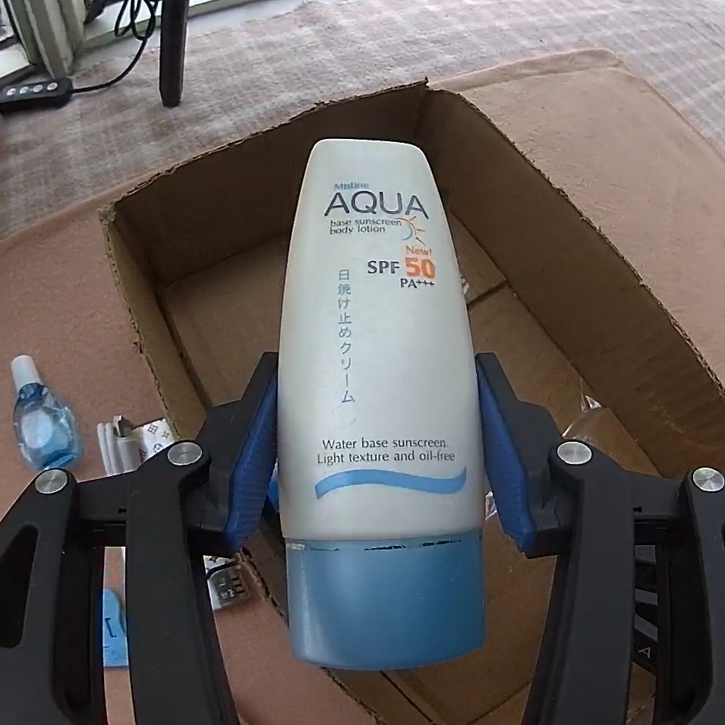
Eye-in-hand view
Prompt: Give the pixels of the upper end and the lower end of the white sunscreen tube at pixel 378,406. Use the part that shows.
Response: 366,137 and 392,668

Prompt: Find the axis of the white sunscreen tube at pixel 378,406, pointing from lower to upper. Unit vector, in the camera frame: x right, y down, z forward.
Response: (-0.03, -0.96, 0.29)

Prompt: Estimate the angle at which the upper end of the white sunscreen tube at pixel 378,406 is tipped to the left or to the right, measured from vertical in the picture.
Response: 3 deg to the left

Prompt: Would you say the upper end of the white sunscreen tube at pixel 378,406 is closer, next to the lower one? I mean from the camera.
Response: nope

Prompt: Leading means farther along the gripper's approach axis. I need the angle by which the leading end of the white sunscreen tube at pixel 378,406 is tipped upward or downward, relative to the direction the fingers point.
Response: 43 deg upward

